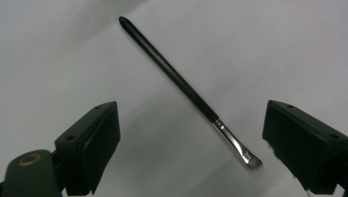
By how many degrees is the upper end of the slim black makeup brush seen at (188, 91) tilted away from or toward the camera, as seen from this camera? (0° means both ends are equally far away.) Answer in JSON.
{"direction": "toward", "degrees": 6}
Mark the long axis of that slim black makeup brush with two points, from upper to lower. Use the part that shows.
(120, 17) and (257, 167)
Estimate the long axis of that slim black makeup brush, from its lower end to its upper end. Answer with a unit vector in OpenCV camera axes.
x=-0.68, y=-0.73, z=-0.05
